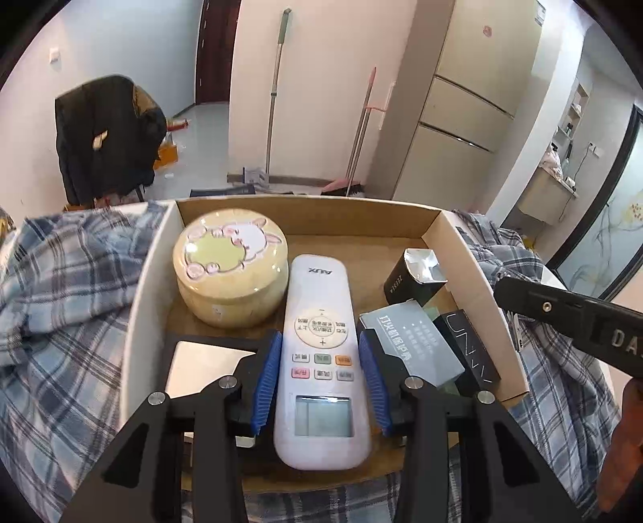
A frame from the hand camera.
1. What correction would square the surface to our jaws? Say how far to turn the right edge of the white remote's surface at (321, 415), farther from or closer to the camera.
Turn it closer to the camera by 9°
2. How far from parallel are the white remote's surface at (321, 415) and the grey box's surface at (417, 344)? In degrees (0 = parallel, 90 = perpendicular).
4°
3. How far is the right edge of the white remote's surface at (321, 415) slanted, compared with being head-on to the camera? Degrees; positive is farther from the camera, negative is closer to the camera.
9
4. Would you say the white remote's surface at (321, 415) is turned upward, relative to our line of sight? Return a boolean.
True
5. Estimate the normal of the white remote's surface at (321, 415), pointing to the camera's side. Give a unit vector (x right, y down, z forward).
(0.16, -0.69, -0.70)
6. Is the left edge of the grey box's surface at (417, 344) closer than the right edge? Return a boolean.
True
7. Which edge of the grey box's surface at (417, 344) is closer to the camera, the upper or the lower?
The lower edge
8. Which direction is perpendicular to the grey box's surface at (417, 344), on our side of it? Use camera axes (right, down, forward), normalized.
(0.12, -0.73, -0.68)
